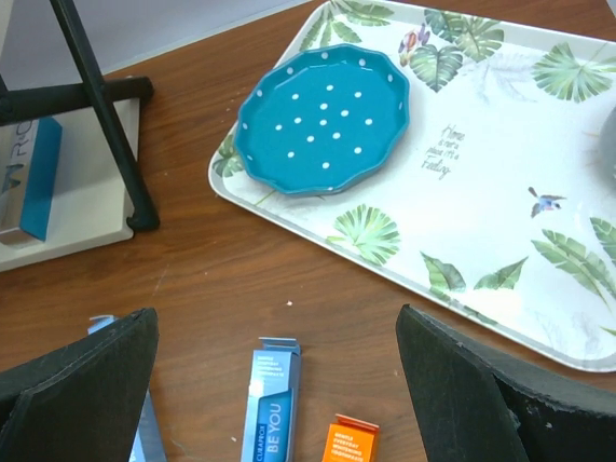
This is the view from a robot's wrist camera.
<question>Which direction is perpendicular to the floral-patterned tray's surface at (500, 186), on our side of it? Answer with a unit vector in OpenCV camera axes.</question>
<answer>(-0.23, -0.41, -0.88)</answer>
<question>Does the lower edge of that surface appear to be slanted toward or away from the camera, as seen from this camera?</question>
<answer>Toward</answer>
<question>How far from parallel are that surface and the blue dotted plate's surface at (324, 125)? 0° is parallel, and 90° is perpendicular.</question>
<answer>2 deg</answer>
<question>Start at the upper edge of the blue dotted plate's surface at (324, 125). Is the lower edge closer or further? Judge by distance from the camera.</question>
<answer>Closer</answer>
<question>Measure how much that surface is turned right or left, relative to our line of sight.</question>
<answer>17 deg left</answer>
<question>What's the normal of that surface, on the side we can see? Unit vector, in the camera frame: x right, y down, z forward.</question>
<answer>(-0.26, -0.41, -0.87)</answer>
